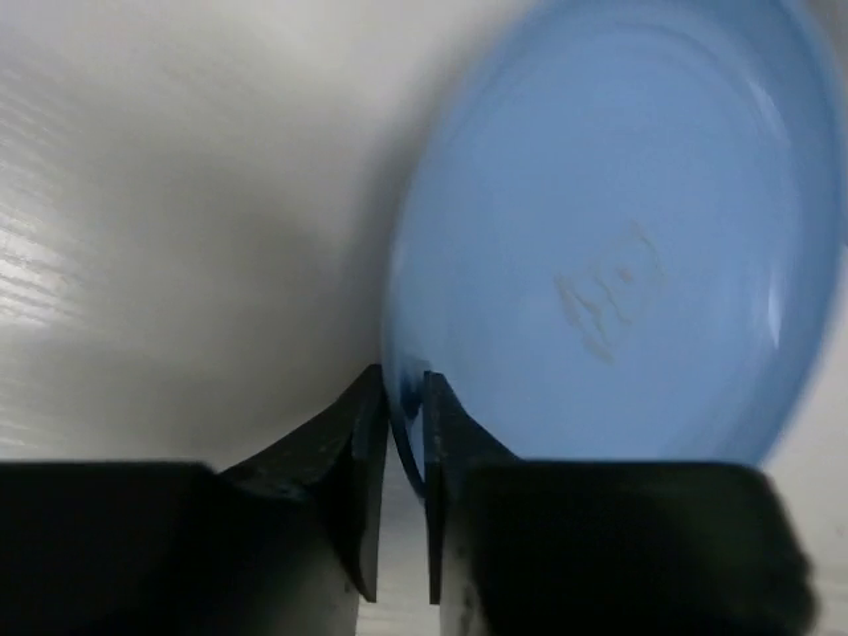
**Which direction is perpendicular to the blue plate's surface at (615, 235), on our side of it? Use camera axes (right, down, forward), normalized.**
[0.43, 0.22, -0.88]

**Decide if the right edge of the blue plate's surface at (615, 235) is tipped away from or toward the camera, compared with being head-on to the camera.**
away

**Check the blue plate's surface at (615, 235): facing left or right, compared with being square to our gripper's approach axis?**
right

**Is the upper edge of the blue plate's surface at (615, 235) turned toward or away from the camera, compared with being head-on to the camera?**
toward

